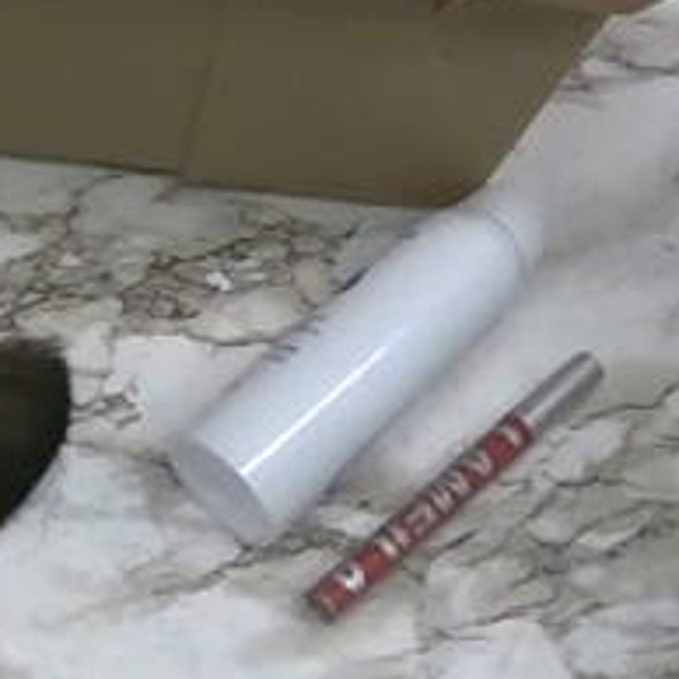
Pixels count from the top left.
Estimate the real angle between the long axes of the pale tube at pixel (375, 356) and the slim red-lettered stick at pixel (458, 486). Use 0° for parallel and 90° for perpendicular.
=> 3°
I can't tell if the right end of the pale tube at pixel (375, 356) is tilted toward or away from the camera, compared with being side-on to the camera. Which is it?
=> away
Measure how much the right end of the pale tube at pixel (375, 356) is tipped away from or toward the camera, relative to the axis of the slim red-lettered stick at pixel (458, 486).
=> away by 1°
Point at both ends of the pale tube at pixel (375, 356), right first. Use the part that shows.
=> (543, 205) and (205, 509)
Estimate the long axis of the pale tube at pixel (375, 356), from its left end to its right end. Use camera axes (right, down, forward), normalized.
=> [0.66, -0.58, 0.47]
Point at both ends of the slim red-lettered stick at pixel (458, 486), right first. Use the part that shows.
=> (598, 360) and (315, 613)
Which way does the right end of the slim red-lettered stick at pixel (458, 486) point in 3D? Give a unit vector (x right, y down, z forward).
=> [0.71, -0.54, 0.45]
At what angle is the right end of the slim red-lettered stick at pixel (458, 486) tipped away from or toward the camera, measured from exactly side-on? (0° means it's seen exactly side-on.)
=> away by 27°
